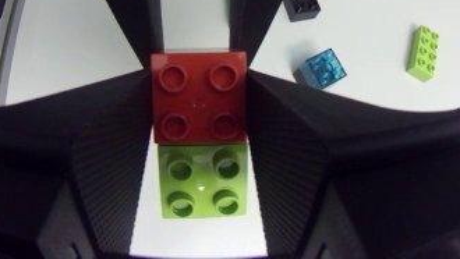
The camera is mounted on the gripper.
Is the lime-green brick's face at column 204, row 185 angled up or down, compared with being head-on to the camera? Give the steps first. Normal (right, down, forward): (0.15, 0.23, -0.96)
Result: down
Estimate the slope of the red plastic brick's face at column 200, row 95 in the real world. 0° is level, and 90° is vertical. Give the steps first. Normal (right, down, forward): (0.06, 0.25, -0.97)
Up: (0.15, -0.16, -0.98)
Result: 25 degrees
